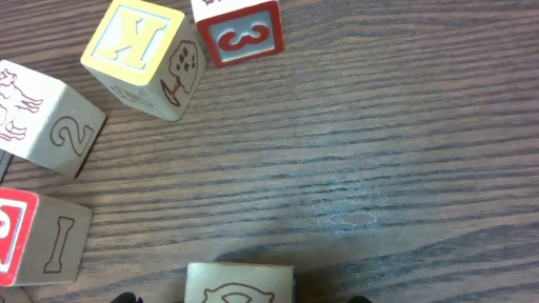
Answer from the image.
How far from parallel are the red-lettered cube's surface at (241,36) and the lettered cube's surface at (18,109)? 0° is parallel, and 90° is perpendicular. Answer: 89°
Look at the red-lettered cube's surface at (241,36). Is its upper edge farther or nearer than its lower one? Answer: nearer
